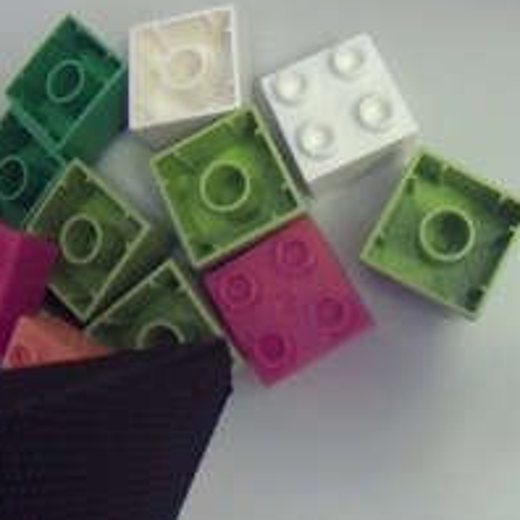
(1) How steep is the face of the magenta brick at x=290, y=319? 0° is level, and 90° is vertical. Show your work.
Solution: Normal (right, down, forward): x=-0.24, y=-0.10, z=-0.97
Up: x=-0.22, y=-0.11, z=-0.97
Result: 1°
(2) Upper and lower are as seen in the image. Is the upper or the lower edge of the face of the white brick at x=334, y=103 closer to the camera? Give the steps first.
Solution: Normal (right, down, forward): x=-0.20, y=-0.10, z=-0.97
Result: the lower edge
